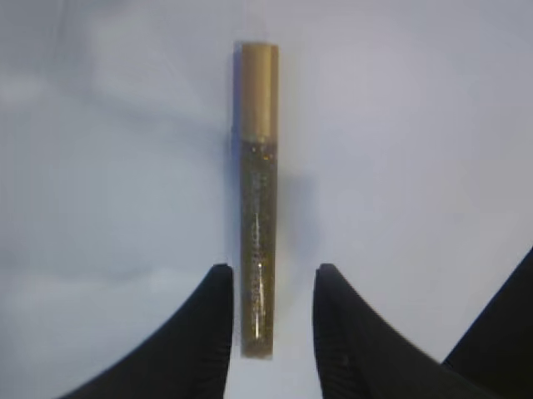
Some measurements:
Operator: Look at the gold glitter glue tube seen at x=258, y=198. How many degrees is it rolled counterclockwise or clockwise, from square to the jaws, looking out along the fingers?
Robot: 0 degrees
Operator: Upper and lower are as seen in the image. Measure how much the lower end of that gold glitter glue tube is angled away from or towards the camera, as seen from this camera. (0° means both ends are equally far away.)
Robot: away from the camera by 24 degrees
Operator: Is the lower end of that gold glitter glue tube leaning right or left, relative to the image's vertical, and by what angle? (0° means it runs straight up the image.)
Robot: 0 degrees
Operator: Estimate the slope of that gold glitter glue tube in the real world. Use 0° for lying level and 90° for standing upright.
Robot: 1 degree
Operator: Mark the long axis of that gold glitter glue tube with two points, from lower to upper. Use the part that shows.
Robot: x=258, y=357 and x=259, y=43
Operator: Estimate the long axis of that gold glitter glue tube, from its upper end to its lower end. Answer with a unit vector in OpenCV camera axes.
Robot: (-0.01, 0.93, 0.36)
